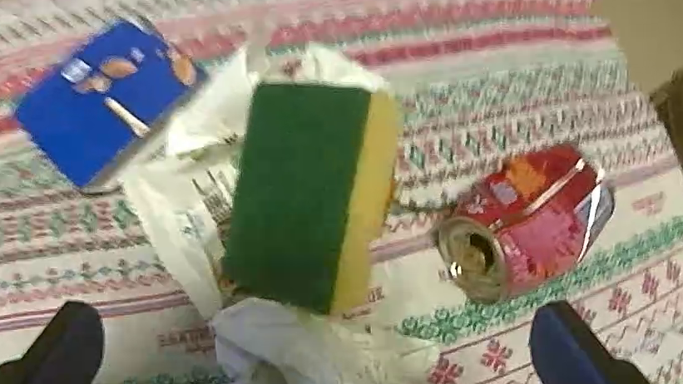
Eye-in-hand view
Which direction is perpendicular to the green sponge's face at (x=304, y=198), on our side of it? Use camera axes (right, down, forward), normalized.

(-0.45, -0.06, -0.89)

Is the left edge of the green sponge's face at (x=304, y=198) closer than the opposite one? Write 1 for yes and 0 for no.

0

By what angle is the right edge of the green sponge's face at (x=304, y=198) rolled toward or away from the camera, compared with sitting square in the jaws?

toward the camera by 30 degrees

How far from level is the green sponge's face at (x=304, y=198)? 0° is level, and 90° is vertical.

39 degrees

